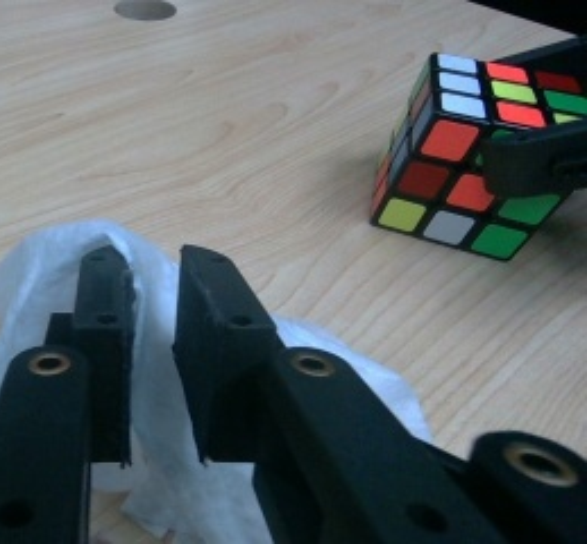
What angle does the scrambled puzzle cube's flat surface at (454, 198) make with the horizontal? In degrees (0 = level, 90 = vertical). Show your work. Normal (right, down, forward): [-0.18, 0.68, -0.71]
Up: [0.28, -0.68, -0.68]
Result: 88°
